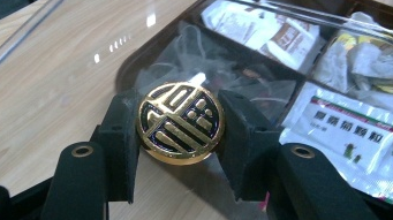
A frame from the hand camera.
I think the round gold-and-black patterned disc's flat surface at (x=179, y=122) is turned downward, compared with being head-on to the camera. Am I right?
no
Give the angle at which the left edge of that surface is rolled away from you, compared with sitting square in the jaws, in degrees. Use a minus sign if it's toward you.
3
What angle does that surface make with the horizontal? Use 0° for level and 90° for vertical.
14°
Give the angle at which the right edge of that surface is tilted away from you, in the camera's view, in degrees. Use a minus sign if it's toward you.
2
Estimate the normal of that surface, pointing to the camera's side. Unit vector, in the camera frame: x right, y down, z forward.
[0.10, -0.32, -0.94]
